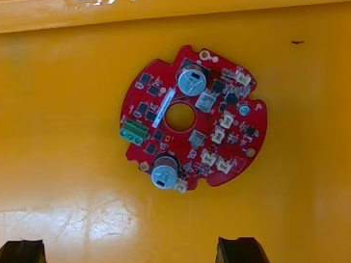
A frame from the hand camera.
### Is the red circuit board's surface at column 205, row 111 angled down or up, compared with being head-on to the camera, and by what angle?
19 deg down

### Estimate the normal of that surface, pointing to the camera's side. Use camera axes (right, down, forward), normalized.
[-0.01, 0.37, -0.93]

